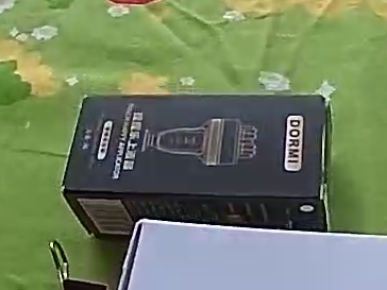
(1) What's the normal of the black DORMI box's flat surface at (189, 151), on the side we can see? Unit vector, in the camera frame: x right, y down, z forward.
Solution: x=-0.18, y=-0.51, z=-0.84
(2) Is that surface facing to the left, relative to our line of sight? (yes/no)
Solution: Yes.
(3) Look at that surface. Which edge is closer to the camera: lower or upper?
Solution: Lower.
